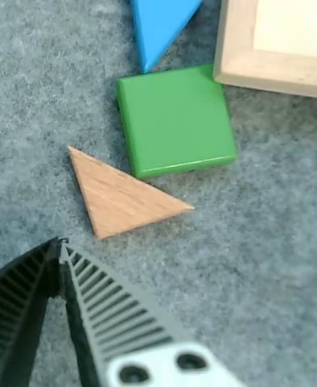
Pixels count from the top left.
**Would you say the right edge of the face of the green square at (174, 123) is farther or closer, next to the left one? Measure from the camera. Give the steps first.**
Normal (right, down, forward): x=0.20, y=-0.09, z=-0.98
Result: farther

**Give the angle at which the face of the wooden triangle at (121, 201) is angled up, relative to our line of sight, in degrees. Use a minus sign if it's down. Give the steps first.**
Normal (right, down, forward): x=0.17, y=-0.07, z=-0.98
Result: 3

